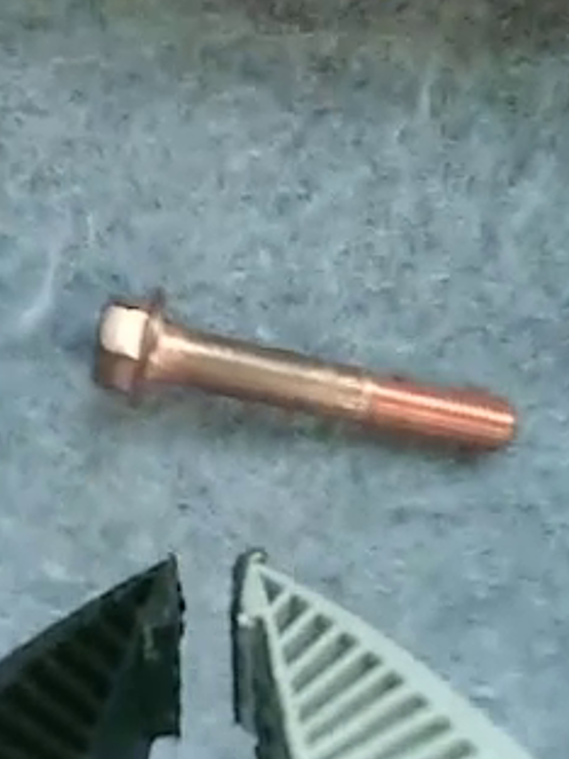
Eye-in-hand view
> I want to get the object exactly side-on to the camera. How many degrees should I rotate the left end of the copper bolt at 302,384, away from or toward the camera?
Turn it 7 deg away from the camera.
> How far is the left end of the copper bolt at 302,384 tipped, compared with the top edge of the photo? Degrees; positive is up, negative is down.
13
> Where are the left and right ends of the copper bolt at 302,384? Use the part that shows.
96,336 and 514,434
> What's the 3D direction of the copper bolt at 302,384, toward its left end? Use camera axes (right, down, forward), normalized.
x=-0.97, y=-0.23, z=-0.09
